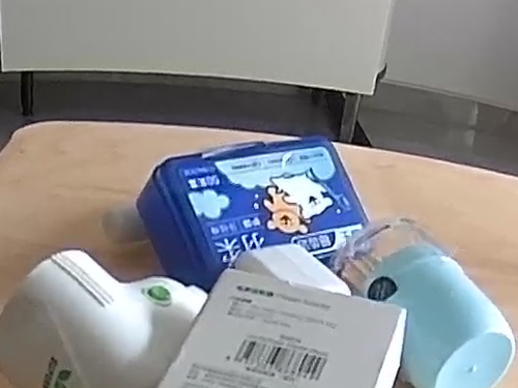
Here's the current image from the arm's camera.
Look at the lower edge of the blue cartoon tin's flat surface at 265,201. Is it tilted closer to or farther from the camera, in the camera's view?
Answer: Closer
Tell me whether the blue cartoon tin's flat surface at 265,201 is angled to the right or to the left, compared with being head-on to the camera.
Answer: Right
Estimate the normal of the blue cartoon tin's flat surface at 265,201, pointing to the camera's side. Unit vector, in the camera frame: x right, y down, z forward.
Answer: [0.47, -0.44, -0.77]
